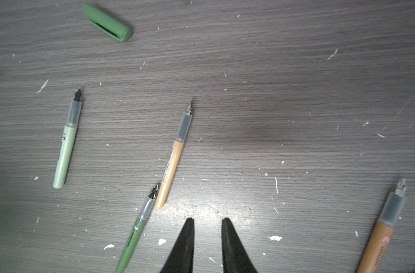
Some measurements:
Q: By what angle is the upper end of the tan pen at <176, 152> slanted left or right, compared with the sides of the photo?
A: 17 degrees right
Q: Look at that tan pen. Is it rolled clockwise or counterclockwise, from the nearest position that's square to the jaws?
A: clockwise
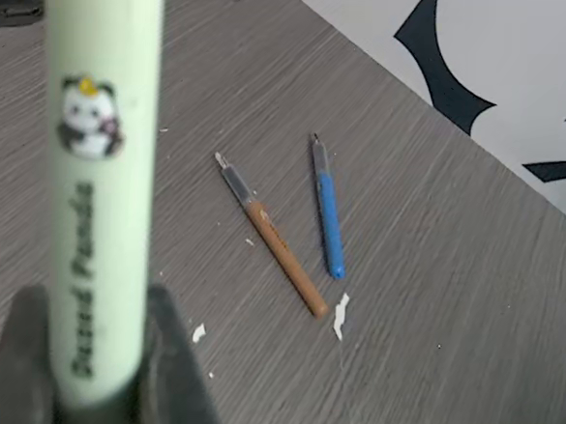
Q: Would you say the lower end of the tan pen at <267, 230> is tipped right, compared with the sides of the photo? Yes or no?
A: yes
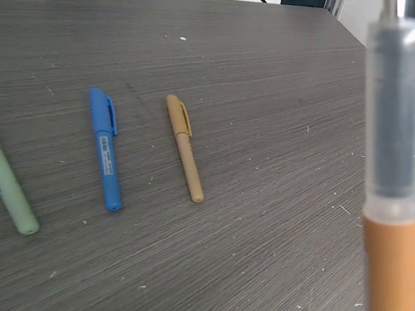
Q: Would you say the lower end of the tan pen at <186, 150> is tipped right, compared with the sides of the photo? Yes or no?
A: yes
